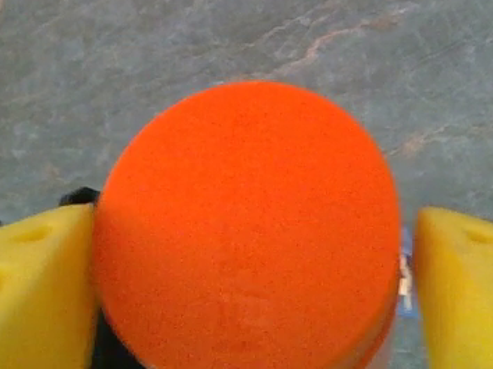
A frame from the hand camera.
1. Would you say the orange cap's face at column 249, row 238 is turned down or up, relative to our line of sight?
Up.
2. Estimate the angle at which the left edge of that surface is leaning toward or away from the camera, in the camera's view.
7° away.
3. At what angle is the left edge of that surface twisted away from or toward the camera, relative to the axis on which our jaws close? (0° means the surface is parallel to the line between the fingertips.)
6° away.
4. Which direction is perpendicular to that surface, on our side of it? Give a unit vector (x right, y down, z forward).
x=-0.12, y=-0.34, z=-0.93
